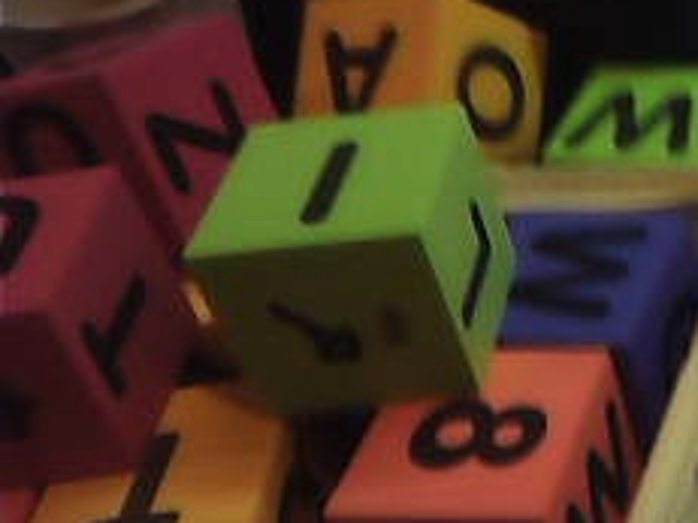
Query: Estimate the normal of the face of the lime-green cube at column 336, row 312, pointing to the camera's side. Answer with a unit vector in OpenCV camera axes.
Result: (-0.22, 0.63, -0.74)
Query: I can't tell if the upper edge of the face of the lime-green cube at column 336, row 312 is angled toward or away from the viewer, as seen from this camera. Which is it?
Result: toward
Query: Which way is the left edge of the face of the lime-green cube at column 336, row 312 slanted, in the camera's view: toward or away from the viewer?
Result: away
